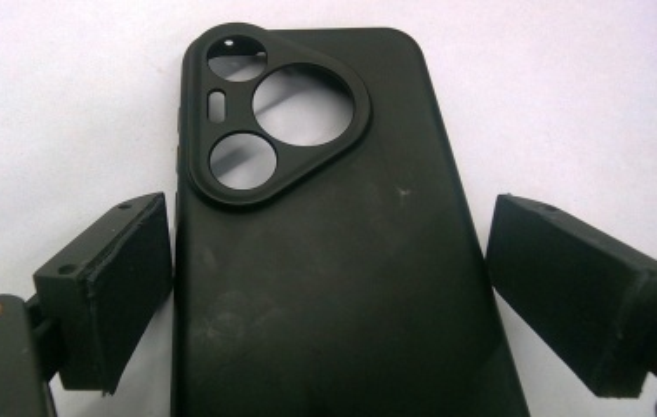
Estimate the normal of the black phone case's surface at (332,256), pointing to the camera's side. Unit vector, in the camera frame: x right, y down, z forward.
(0.13, -0.39, -0.91)
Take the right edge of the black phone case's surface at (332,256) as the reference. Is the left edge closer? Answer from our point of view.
yep
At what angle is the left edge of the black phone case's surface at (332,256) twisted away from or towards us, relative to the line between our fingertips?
towards by 2°
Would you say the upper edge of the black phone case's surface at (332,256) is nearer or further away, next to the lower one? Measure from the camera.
further away
